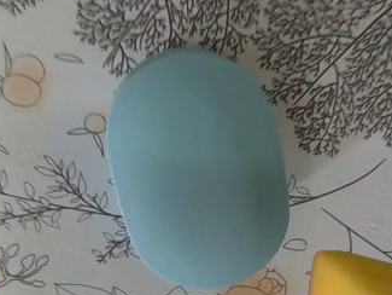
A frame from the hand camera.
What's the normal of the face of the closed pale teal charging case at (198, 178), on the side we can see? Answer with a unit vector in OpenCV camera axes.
[0.08, 0.30, -0.95]
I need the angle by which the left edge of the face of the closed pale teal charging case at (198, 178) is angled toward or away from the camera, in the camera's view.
5 degrees toward
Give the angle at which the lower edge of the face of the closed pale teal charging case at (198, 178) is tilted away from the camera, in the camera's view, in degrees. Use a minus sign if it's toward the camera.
21
